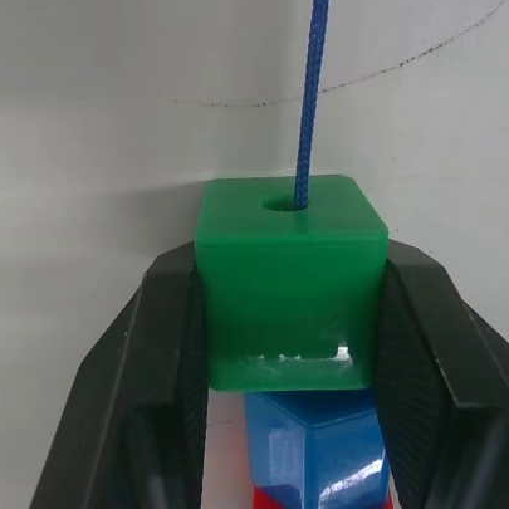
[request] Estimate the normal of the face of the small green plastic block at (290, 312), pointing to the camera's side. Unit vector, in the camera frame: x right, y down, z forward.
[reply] [0.01, 0.42, -0.91]
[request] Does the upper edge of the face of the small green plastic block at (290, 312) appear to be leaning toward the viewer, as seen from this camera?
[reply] yes
